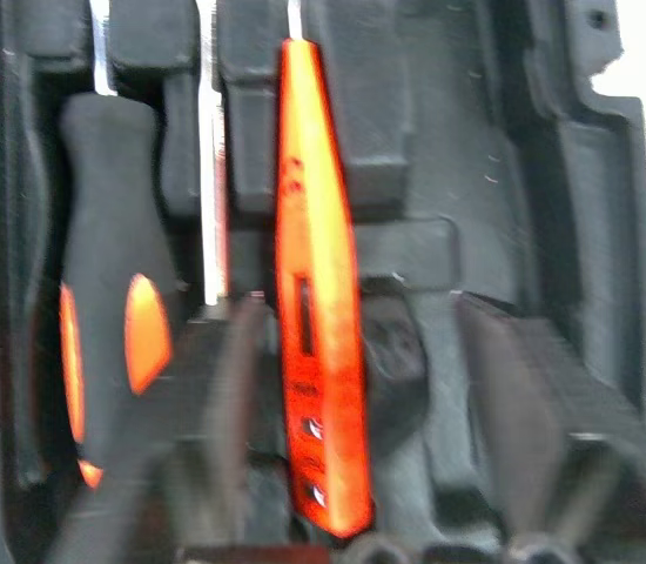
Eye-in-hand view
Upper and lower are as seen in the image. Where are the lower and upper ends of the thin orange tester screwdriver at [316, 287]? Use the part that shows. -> [331, 539] and [302, 37]
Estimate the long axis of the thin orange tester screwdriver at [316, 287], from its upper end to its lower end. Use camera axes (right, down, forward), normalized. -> (0.06, 1.00, -0.08)
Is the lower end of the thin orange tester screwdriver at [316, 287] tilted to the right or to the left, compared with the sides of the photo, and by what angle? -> 3° right
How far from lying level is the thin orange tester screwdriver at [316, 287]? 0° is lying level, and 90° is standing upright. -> 2°
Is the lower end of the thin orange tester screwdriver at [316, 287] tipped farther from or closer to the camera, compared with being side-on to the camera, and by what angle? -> 5° closer
